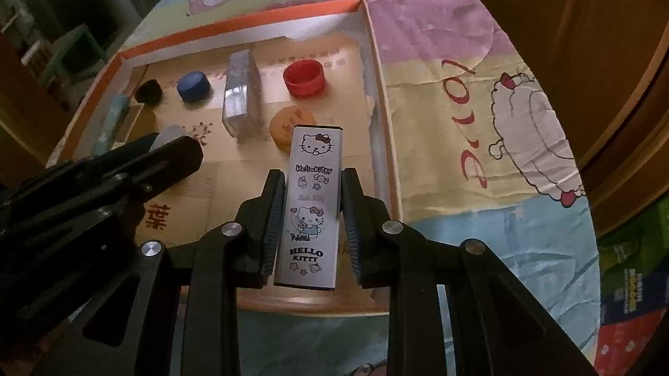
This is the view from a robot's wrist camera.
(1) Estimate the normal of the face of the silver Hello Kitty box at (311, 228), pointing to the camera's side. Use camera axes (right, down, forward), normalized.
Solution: (-0.03, -0.33, -0.94)
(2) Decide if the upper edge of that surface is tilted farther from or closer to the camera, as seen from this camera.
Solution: farther
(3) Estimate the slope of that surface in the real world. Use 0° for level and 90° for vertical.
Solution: 6 degrees
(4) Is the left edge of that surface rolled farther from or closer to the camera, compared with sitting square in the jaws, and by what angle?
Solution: 6 degrees farther
